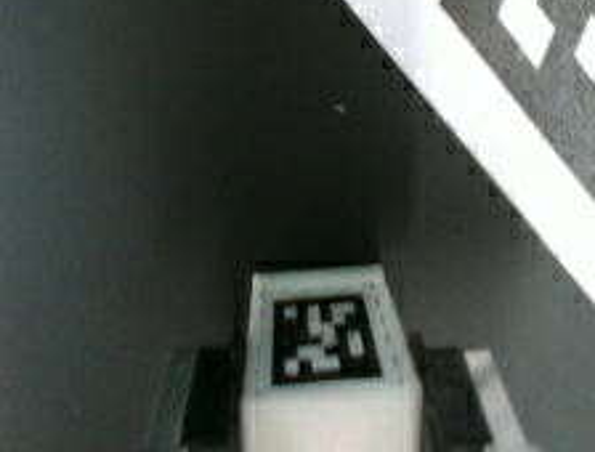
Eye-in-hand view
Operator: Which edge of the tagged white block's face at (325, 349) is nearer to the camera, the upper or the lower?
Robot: Lower.
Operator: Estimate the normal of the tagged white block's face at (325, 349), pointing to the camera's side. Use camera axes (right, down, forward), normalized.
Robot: (-0.03, -0.92, -0.40)
